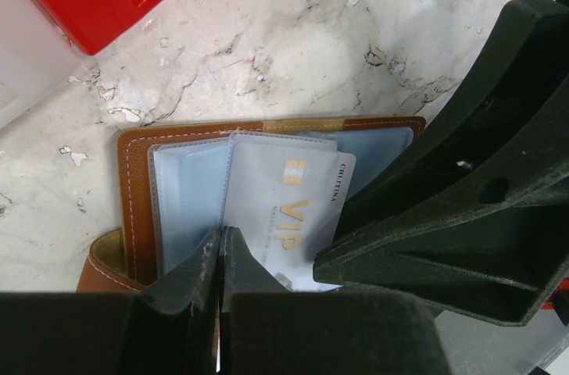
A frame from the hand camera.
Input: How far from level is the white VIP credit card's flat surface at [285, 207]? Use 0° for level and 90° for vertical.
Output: 16 degrees
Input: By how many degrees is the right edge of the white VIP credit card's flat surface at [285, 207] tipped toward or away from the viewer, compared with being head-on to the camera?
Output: away from the viewer by 20 degrees
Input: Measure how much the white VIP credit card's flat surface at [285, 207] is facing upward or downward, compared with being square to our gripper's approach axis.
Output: upward by 25 degrees
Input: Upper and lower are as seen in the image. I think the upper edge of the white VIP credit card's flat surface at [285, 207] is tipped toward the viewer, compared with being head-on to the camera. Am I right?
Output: yes
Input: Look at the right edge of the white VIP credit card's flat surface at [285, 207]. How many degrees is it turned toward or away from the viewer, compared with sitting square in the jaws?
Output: away from the viewer by 10 degrees
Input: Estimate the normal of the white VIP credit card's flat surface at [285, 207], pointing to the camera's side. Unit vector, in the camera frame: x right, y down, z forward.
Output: [0.30, 0.40, -0.86]
